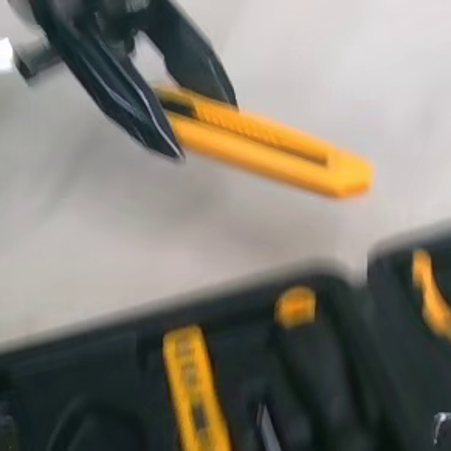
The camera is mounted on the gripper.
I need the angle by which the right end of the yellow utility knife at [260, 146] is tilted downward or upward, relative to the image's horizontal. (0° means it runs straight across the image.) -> downward by 21°
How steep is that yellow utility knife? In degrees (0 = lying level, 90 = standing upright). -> 16°
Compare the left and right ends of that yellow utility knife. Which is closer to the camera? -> the right end
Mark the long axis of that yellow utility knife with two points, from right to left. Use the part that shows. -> [368, 187] and [150, 105]
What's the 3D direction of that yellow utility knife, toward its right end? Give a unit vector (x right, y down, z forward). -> (0.89, 0.37, -0.28)
